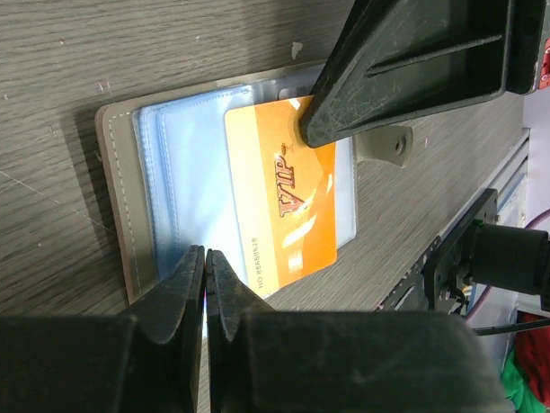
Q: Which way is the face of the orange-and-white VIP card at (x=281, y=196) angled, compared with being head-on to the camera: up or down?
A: Down.
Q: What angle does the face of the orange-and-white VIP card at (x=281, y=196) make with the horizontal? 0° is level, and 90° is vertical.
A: 10°.
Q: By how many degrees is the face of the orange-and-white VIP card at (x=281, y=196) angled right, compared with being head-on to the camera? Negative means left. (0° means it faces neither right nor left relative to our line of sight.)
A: 44
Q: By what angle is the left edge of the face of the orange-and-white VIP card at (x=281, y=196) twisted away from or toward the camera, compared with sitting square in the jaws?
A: 33° toward the camera.
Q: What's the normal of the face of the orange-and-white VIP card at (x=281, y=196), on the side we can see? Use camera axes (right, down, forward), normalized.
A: x=0.67, y=0.19, z=-0.72
